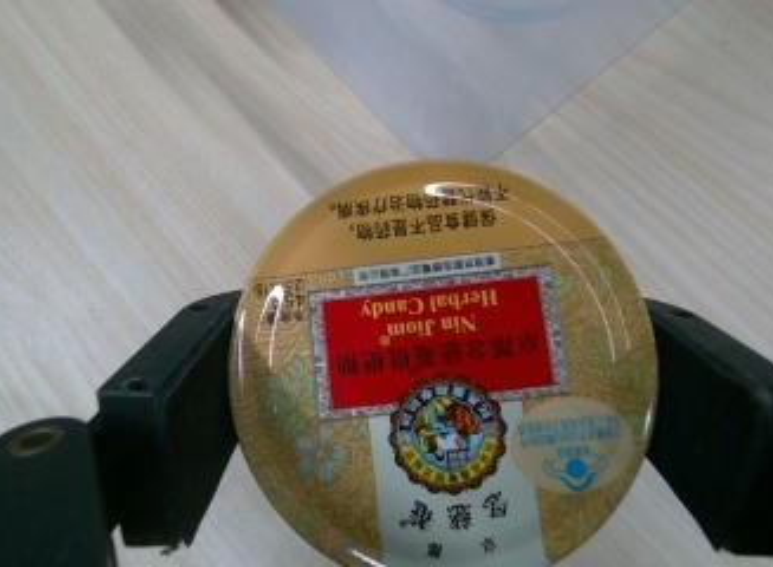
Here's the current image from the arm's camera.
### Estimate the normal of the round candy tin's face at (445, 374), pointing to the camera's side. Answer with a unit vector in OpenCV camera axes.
[-0.02, -0.13, -0.99]

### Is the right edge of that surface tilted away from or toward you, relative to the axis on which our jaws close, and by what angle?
toward by 2°

